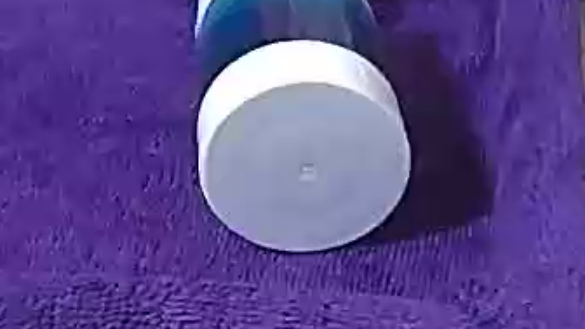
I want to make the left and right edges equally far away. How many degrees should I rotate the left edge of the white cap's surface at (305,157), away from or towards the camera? turn it away from the camera by 5 degrees
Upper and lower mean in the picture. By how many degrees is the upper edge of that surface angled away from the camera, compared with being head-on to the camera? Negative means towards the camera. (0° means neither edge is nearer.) -30
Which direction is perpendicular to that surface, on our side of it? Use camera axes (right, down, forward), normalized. [0.07, 0.51, -0.86]
